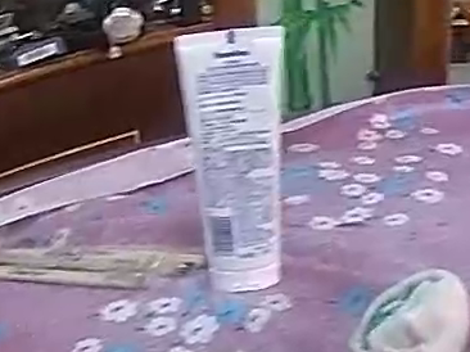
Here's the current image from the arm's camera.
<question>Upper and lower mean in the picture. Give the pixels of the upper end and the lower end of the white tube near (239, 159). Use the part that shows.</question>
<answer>(238, 27) and (243, 291)</answer>
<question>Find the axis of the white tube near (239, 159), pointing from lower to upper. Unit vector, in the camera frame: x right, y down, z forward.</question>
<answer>x=-0.05, y=-0.97, z=-0.22</answer>
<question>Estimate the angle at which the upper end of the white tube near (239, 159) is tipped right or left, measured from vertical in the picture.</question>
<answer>left by 1°</answer>
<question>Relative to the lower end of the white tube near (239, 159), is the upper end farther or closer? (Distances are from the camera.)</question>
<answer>closer</answer>
